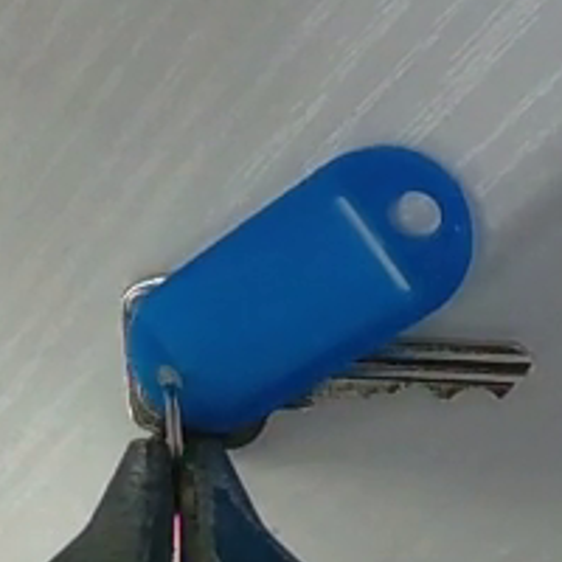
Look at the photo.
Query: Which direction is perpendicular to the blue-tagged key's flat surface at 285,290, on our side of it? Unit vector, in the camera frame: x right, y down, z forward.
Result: x=-0.24, y=0.21, z=-0.95
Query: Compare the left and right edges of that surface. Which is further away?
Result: the left edge
